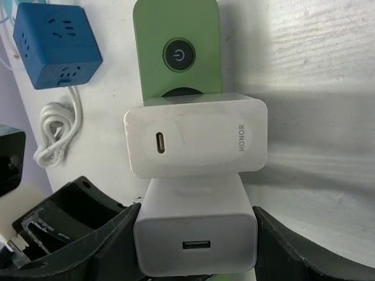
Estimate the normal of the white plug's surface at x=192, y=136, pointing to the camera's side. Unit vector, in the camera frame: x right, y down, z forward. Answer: x=-0.03, y=0.15, z=-0.99
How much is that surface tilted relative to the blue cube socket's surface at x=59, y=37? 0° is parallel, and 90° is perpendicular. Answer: 41°
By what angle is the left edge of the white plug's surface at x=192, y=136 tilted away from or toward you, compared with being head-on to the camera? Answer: 1° away from me
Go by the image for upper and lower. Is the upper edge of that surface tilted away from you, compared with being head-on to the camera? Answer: no
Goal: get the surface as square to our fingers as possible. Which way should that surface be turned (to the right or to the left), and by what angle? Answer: turn it 1° to the left
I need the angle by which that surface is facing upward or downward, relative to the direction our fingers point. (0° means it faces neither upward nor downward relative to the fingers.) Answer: 34° upward
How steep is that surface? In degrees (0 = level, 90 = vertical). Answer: 47°
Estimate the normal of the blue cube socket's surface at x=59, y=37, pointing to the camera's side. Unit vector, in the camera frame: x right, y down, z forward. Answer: x=0.54, y=-0.22, z=-0.81
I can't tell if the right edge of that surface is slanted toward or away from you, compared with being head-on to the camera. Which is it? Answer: away from me
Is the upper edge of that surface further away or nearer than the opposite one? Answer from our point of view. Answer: further away
